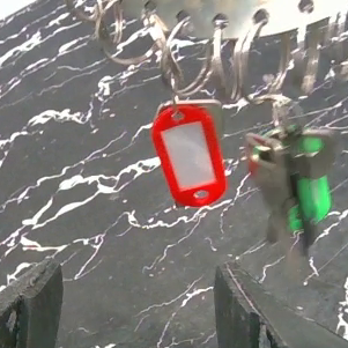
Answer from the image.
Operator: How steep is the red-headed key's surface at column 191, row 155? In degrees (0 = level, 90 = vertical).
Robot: 75°
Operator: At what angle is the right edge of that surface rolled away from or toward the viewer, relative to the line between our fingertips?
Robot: 3° toward
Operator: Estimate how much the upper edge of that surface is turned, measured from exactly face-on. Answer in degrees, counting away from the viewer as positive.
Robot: -28
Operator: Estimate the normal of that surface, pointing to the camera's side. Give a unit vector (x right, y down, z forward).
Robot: [-0.02, 0.50, -0.87]
